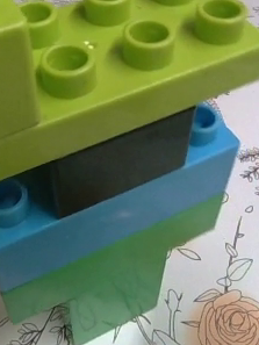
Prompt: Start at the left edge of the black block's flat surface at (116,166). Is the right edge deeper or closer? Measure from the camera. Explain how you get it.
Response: Normal (right, down, forward): [0.49, 0.72, -0.49]
Result: Deeper.

